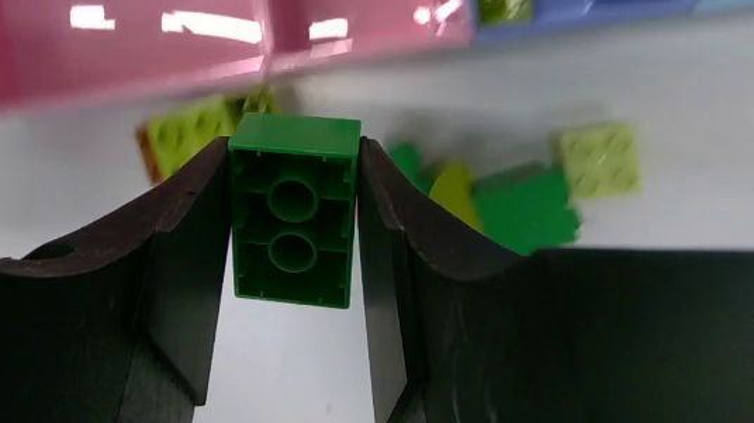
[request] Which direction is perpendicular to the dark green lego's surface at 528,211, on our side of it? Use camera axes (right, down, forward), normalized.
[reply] x=0.03, y=0.24, z=-0.97
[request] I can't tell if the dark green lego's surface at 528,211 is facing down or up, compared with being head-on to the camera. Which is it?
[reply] down
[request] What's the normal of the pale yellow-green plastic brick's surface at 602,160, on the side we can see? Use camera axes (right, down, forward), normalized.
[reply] x=0.00, y=0.21, z=-0.98
